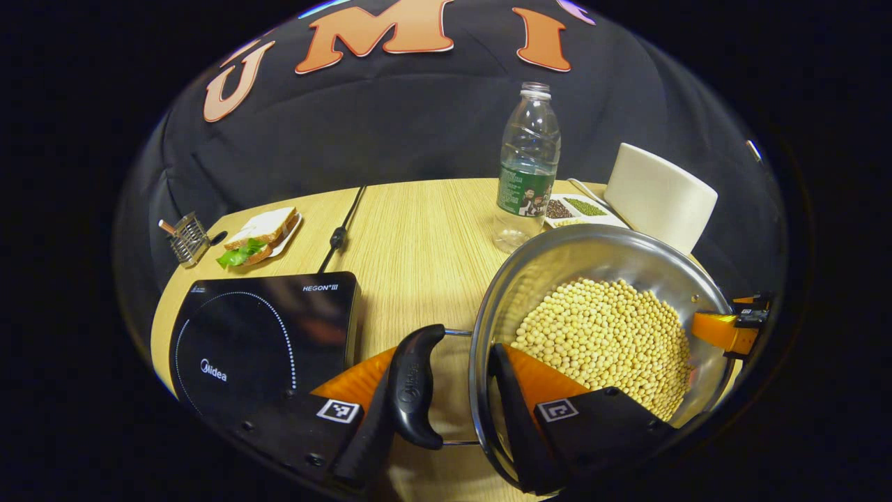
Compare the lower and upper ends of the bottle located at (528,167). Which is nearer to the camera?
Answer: Upper.
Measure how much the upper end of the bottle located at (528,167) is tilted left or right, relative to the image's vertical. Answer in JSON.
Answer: {"direction": "right", "degrees": 9}
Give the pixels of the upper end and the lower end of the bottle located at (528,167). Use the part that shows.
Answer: (536,82) and (509,253)
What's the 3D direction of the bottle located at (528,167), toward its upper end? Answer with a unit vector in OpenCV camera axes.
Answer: x=0.04, y=-0.82, z=-0.57
